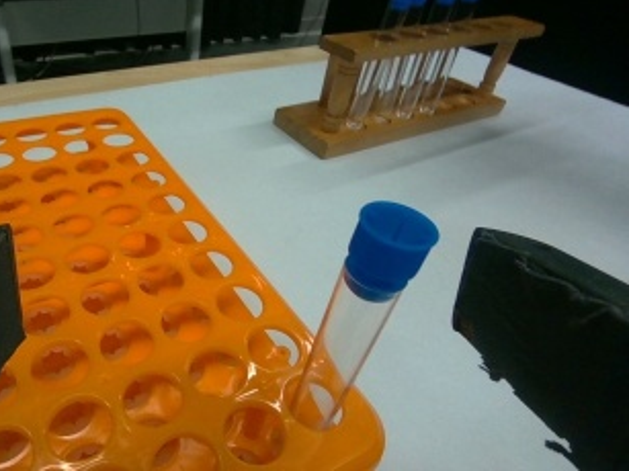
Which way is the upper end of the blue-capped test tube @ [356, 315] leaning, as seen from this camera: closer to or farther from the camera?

closer

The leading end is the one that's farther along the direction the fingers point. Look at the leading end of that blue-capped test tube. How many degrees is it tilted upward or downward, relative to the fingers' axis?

down by 71°

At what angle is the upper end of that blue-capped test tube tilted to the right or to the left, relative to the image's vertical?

right by 25°

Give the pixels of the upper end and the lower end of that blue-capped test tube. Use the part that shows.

[407, 207] and [305, 424]

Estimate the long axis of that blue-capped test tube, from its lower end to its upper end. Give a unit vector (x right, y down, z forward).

x=0.25, y=-0.78, z=-0.57

